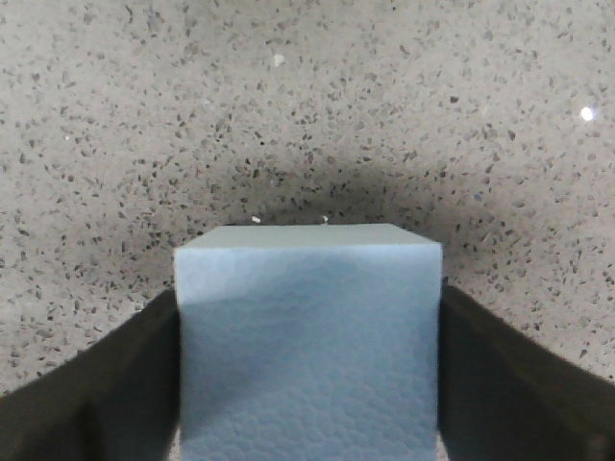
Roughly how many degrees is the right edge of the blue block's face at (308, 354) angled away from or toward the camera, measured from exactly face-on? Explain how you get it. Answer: Normal (right, down, forward): [0.07, 0.07, -1.00]
Result: 5° away from the camera.
